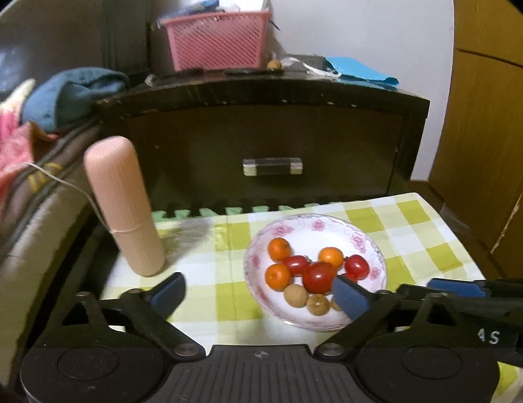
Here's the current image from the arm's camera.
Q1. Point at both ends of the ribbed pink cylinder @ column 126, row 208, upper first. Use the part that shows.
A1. column 104, row 139 and column 154, row 275

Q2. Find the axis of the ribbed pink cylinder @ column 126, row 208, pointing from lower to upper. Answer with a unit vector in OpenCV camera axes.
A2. (0.01, -0.81, -0.58)

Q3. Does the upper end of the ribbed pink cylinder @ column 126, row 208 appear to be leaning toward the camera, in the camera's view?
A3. yep

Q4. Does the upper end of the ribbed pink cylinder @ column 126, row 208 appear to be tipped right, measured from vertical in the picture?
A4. nope

